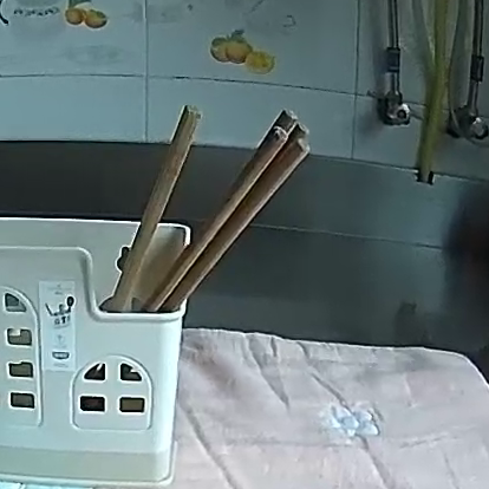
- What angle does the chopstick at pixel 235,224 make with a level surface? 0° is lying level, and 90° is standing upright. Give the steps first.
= Ends: lower 161,316; upper 309,132
Axis, upper to lower (right, down, forward): (-0.54, 0.65, 0.53)
Up: (0.08, -0.96, -0.26)
Result: 54°
